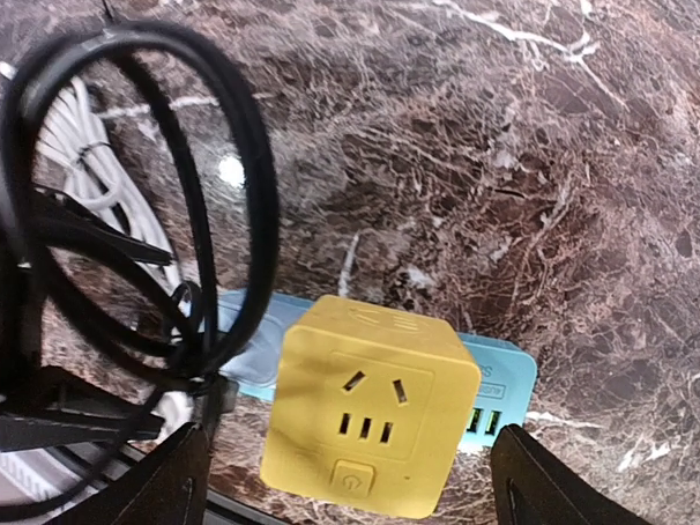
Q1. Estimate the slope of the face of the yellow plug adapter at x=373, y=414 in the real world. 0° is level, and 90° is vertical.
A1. 2 degrees.

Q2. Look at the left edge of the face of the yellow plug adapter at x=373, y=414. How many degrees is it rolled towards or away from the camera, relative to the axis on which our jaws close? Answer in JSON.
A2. {"direction": "away", "degrees": 4}

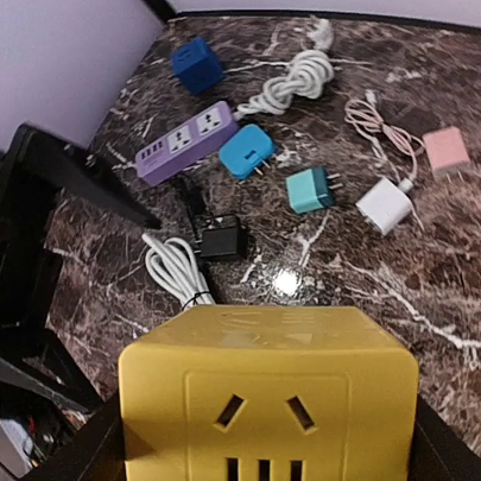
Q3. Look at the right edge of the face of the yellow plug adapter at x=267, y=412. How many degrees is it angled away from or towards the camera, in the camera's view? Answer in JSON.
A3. {"direction": "towards", "degrees": 2}

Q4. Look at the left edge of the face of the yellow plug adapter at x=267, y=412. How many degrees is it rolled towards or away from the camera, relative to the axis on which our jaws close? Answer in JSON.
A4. {"direction": "away", "degrees": 2}

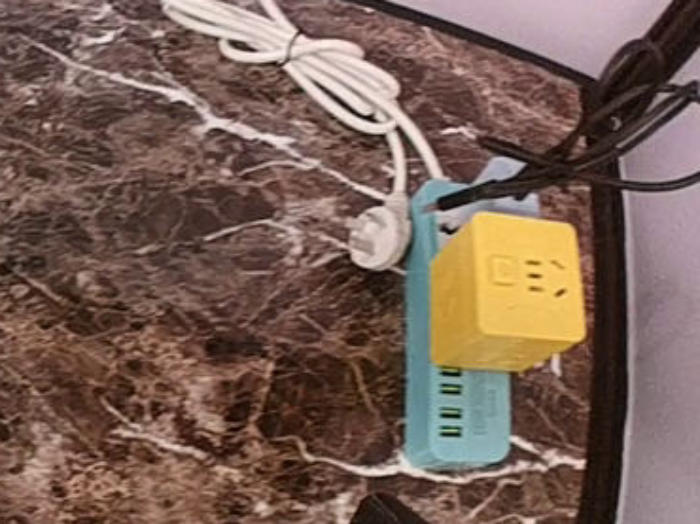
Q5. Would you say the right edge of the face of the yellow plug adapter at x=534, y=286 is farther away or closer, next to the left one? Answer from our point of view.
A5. Farther away.

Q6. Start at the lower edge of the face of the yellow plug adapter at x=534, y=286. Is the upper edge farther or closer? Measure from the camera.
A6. Farther.

